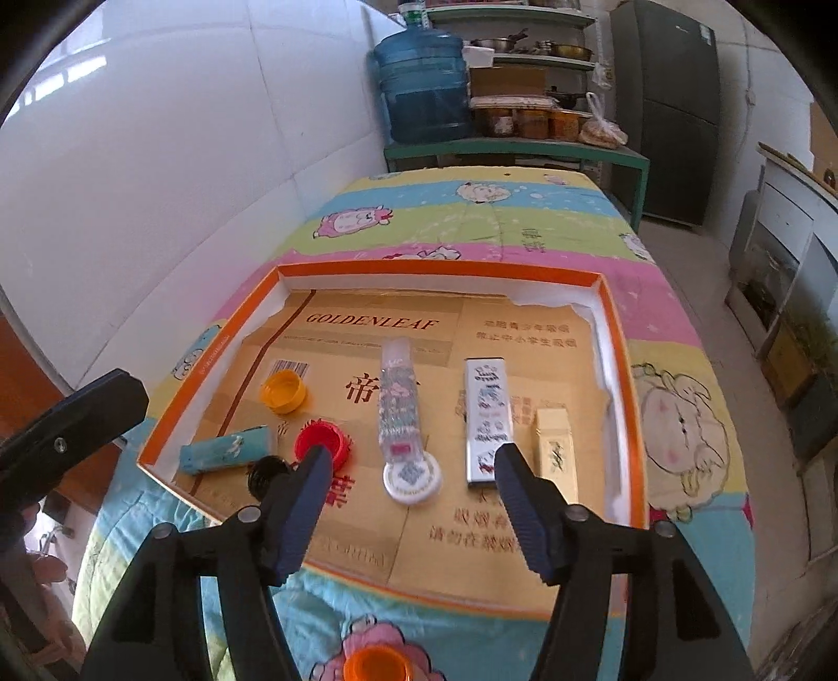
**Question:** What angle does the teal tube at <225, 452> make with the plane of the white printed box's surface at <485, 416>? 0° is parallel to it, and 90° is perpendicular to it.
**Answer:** 1 degree

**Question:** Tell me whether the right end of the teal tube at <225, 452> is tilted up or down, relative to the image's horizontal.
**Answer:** up

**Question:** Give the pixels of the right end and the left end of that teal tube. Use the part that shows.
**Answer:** <274, 438> and <177, 465>

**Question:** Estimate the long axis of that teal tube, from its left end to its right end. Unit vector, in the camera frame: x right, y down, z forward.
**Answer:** (0.95, -0.30, 0.08)

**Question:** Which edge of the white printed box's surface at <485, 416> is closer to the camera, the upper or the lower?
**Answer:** lower

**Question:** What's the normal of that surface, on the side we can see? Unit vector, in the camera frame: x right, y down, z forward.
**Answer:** (-0.13, -0.67, -0.73)

